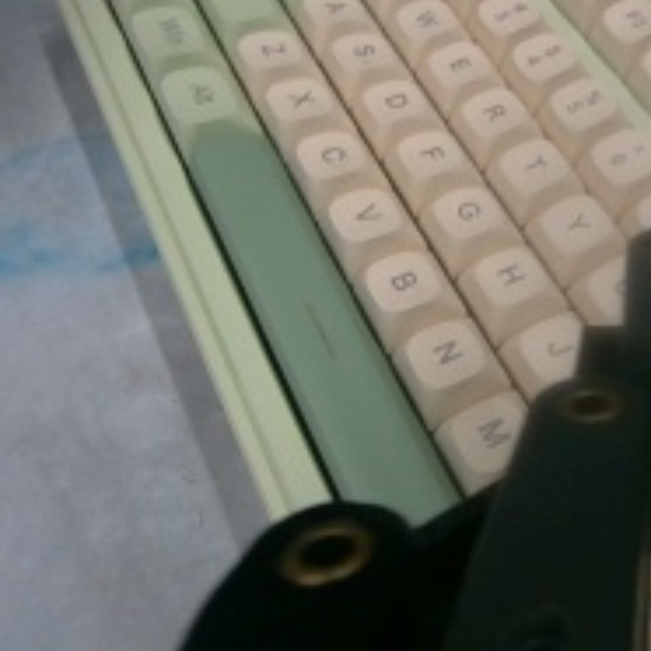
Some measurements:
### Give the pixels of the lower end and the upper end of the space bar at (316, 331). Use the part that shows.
(411, 528) and (216, 123)

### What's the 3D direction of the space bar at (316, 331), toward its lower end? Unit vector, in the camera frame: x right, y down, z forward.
(0.35, 0.76, -0.54)

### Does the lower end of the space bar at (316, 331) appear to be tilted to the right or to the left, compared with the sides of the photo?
right

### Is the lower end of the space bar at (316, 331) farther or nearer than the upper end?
nearer

